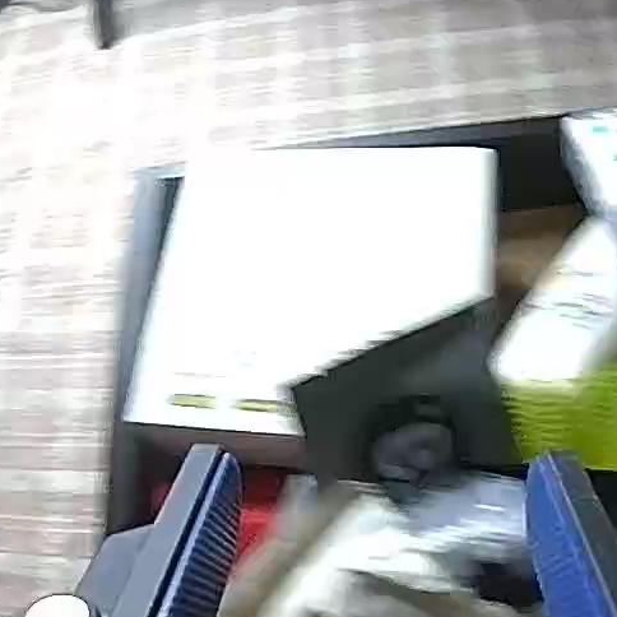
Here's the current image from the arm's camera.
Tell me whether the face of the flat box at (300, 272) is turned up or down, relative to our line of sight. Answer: up
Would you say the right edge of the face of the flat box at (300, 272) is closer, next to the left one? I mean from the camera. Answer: yes
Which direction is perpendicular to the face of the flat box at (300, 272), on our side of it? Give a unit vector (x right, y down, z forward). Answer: [-0.22, -0.47, -0.86]
